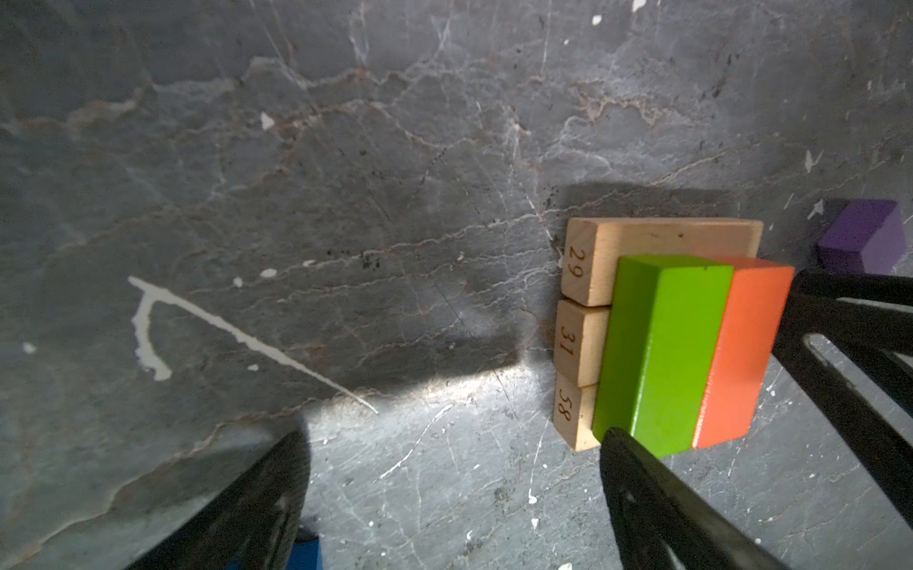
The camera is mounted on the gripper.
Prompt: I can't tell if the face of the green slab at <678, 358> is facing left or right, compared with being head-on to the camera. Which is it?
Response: Right

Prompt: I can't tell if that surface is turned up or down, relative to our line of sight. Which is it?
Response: Down

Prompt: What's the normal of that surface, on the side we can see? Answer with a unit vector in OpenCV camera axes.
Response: [0.29, 0.27, -0.92]

